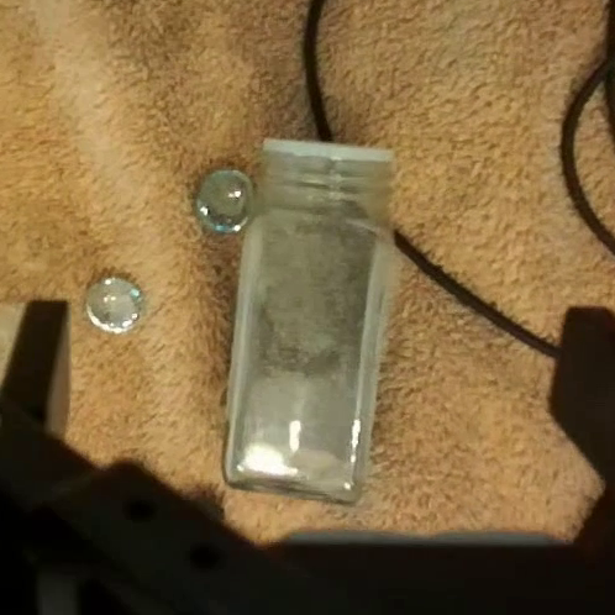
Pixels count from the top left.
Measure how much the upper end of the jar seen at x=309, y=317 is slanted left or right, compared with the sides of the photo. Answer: 6° right
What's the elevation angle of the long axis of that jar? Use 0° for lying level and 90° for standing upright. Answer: 1°
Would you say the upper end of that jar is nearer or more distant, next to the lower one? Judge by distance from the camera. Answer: nearer
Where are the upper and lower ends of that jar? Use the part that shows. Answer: x=328, y=143 and x=289, y=496
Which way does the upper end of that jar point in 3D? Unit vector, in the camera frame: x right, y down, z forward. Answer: (0.11, -0.97, -0.21)
